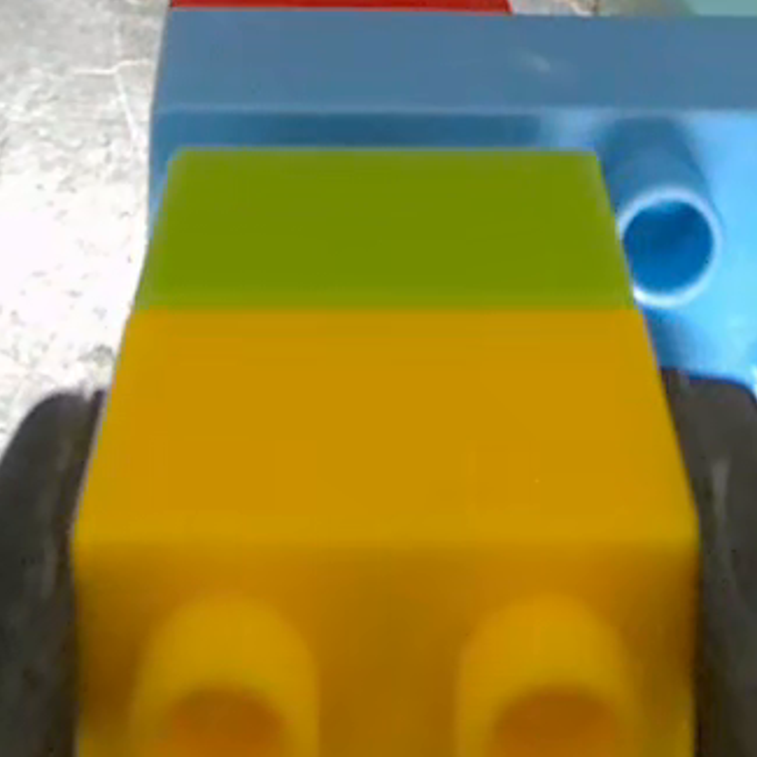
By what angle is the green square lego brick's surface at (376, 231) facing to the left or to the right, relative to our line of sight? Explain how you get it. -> Normal (right, down, forward): (0.03, -0.80, -0.60)
Result: 3 degrees to the right.
